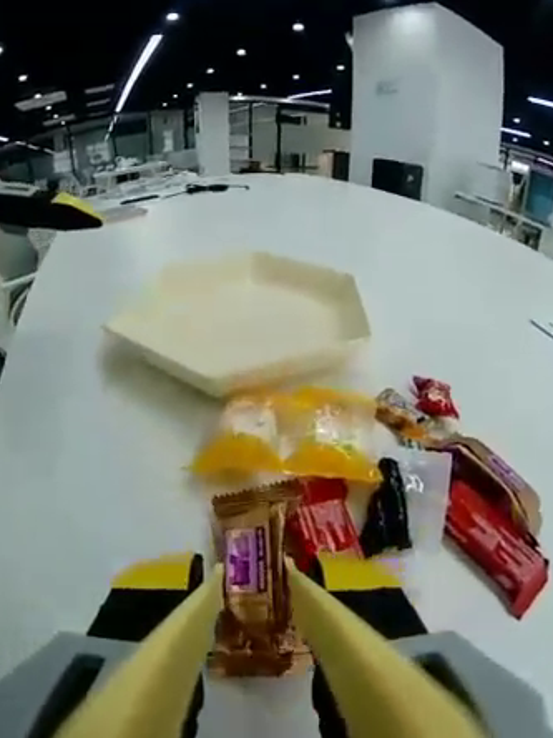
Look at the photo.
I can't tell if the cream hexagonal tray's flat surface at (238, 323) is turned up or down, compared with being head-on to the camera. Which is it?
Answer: up
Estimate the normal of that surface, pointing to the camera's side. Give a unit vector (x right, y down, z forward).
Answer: x=0.03, y=-0.78, z=-0.62
